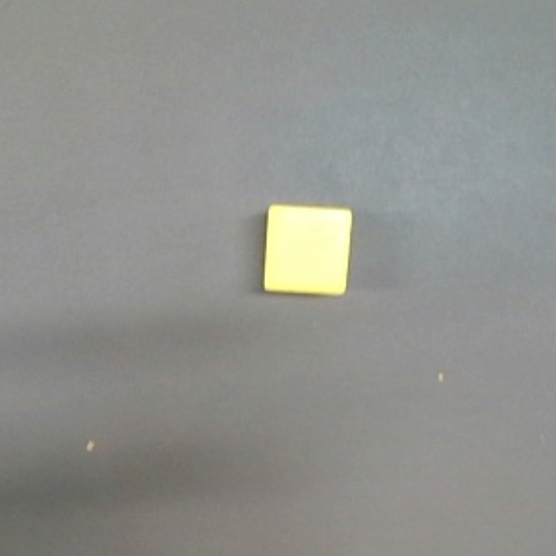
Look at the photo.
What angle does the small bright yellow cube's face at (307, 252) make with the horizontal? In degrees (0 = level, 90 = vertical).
4 degrees.
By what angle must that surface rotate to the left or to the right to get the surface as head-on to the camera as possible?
0 degrees.
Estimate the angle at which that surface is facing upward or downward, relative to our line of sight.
4 degrees down.
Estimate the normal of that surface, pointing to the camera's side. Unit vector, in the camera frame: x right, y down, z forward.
x=-0.05, y=0.11, z=-0.99
